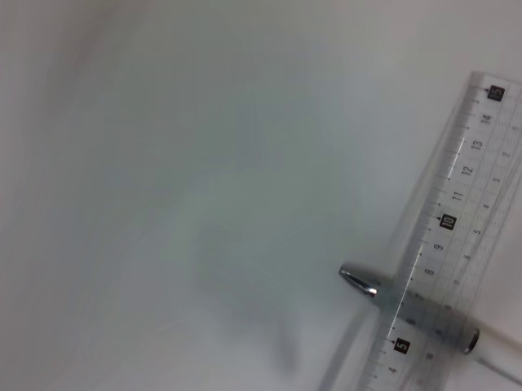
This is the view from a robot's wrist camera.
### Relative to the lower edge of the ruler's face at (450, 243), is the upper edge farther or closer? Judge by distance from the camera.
Closer

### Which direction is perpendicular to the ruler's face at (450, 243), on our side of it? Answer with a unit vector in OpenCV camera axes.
x=-0.26, y=0.10, z=-0.96

